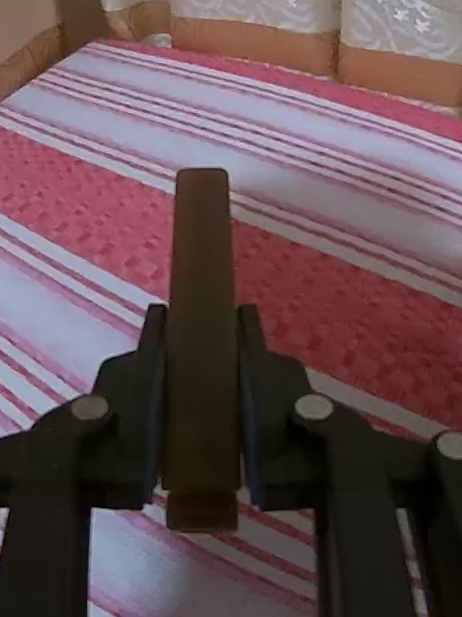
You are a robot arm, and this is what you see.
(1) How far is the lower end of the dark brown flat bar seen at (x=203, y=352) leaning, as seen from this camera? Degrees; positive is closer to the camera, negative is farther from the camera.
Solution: 31
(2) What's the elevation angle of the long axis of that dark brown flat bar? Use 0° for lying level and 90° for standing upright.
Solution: 2 degrees.
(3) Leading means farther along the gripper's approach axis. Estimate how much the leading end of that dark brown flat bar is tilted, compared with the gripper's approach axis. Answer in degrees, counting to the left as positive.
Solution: 0
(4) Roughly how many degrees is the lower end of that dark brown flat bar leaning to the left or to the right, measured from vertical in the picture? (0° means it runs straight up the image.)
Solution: 0 degrees.
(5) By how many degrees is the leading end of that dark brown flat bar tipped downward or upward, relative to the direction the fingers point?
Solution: 30 degrees up.
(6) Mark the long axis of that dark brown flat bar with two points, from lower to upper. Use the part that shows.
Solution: (x=204, y=533) and (x=201, y=168)
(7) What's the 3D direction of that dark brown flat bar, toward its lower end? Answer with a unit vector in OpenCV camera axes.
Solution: [0.04, 0.85, -0.52]
